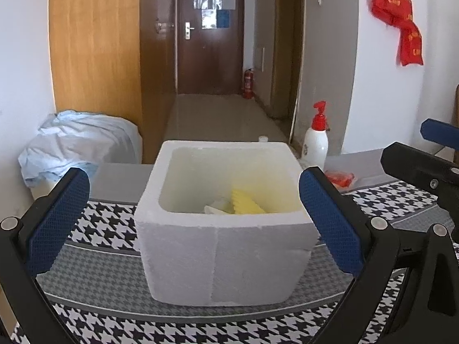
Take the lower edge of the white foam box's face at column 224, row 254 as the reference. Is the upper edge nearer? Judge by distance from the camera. yes
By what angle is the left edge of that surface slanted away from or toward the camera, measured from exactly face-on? toward the camera by 4 degrees
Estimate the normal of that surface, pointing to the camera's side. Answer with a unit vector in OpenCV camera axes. x=0.07, y=0.53, z=-0.84
